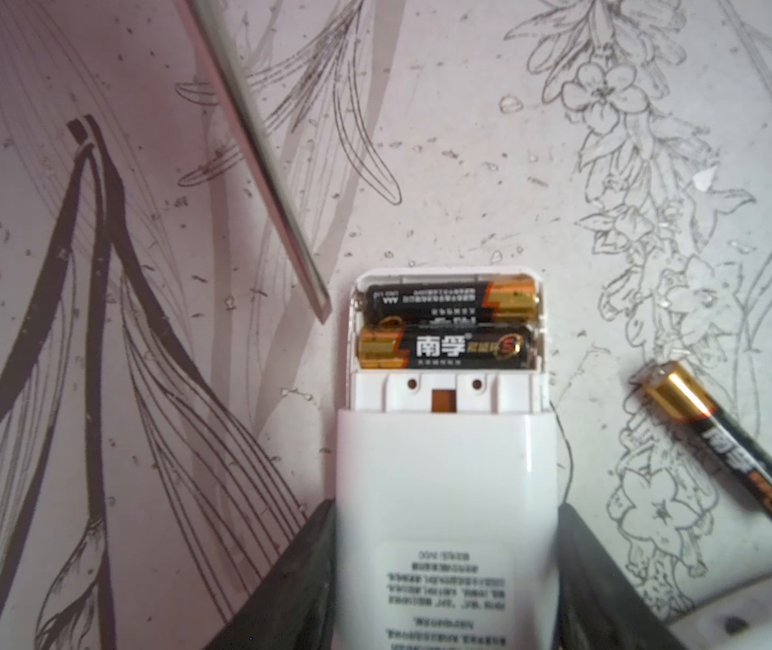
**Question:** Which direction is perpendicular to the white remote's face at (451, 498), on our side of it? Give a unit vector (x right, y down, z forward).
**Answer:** x=-0.21, y=-0.15, z=-0.97

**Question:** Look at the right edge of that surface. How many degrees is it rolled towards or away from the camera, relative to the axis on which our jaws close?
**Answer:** Towards the camera by 4°.

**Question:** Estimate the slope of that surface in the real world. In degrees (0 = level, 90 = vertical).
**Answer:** 5°.

